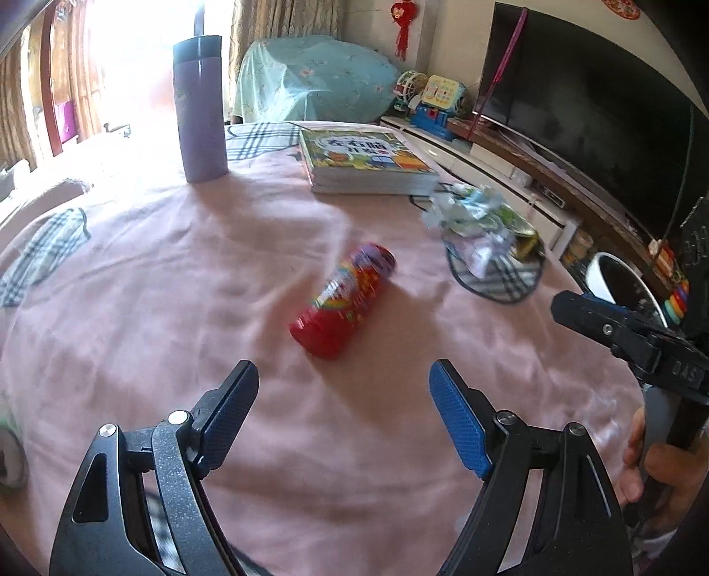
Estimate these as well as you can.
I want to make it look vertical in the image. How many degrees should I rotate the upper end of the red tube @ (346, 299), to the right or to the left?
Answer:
Turn it 33 deg left
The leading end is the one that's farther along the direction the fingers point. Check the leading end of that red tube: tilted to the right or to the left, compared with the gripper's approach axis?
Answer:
Right
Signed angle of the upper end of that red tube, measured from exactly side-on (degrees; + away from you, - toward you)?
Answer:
35
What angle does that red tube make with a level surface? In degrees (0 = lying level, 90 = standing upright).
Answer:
4 deg
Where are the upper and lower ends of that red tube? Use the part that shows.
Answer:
(381, 245) and (310, 354)
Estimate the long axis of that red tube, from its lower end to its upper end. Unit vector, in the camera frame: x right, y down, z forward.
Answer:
x=0.44, y=-0.68, z=0.59
